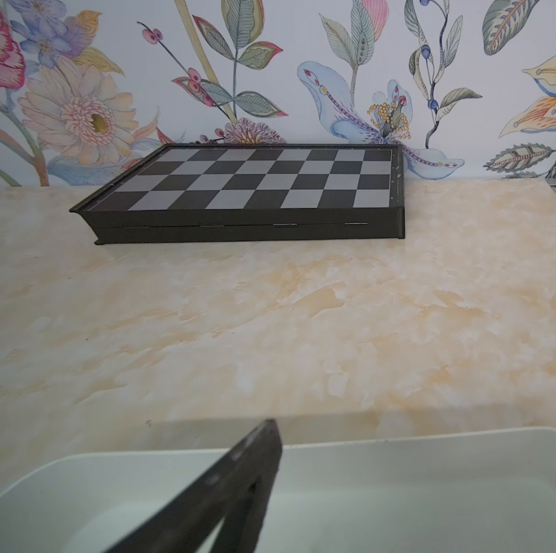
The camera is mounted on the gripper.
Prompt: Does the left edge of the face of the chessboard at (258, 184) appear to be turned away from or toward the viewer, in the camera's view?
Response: Away.

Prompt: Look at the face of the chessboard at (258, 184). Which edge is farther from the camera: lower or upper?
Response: Upper.

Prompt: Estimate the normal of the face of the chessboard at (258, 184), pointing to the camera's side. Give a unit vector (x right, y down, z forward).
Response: [-0.28, -0.73, -0.62]

